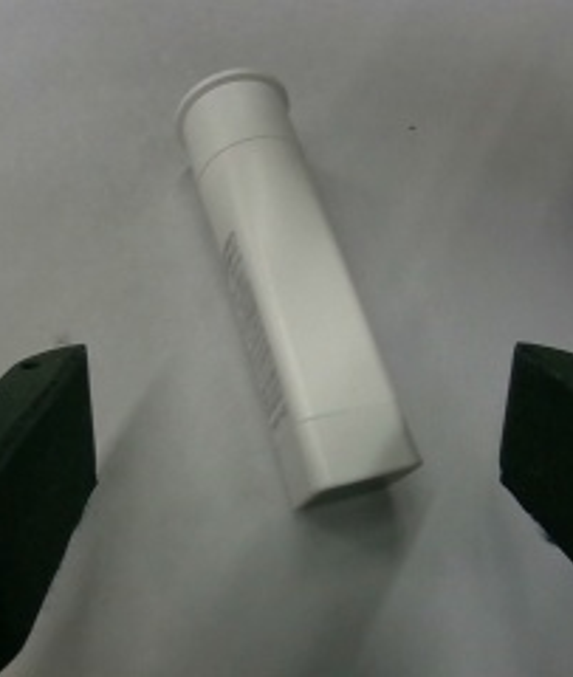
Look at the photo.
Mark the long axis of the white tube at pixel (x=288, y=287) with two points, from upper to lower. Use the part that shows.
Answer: (x=215, y=75) and (x=357, y=491)
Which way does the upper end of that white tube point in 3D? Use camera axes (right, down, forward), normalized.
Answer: (-0.29, -0.88, 0.37)
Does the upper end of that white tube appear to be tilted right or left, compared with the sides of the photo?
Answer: left
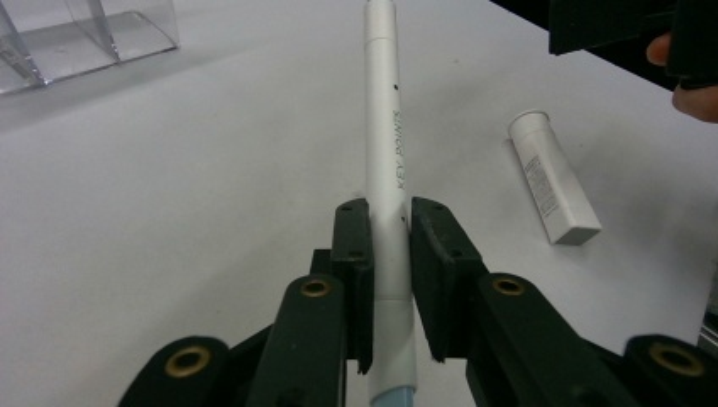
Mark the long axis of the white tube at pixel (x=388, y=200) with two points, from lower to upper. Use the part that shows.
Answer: (x=397, y=399) and (x=377, y=0)
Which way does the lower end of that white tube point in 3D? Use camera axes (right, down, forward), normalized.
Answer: (0.02, 0.94, -0.34)
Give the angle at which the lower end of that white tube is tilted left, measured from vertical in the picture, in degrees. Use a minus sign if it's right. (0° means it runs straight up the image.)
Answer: -3
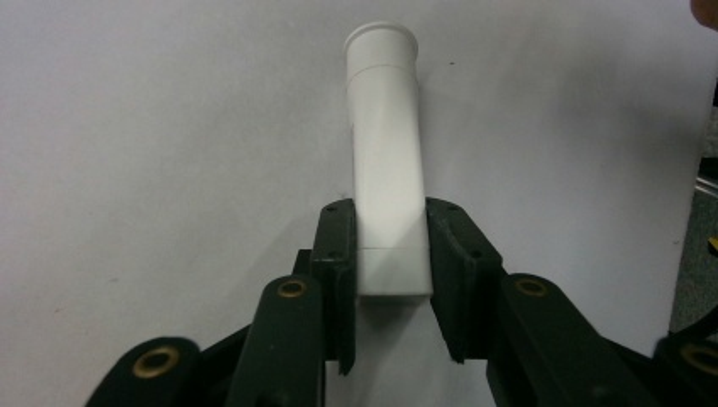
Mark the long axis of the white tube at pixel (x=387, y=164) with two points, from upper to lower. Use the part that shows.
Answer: (x=372, y=23) and (x=402, y=297)
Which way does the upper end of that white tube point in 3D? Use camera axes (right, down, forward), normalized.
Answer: (-0.06, -0.90, 0.44)
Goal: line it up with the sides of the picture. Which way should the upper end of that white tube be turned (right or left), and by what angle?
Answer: turn it 6° right
